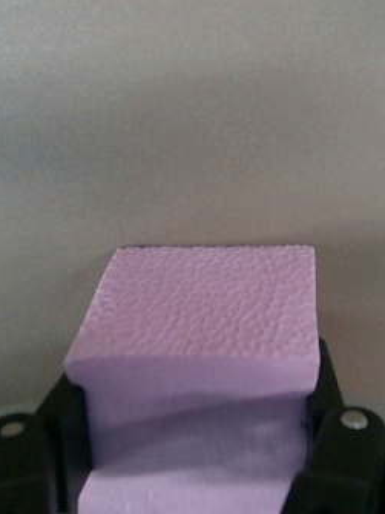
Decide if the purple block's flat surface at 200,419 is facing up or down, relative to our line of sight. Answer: Down.
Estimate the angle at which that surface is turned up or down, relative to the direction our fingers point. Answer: Down by 8°.
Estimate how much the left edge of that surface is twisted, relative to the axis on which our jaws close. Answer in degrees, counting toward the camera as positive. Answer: -4
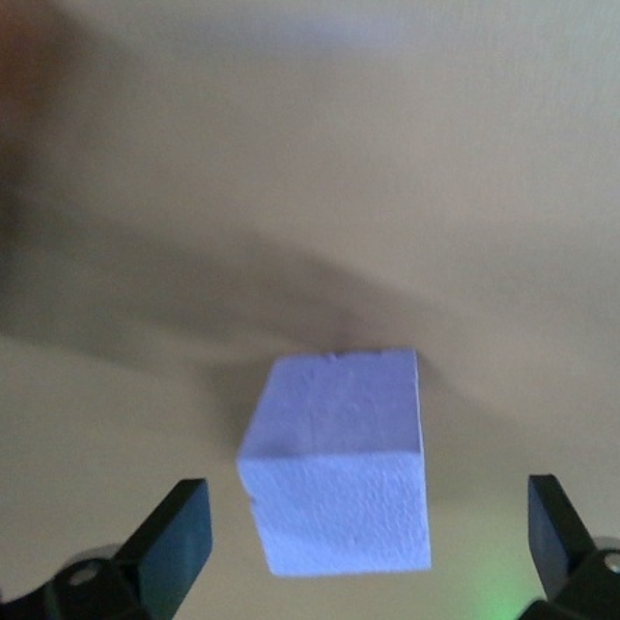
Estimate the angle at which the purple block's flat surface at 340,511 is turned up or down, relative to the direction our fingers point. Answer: Down by 20°.
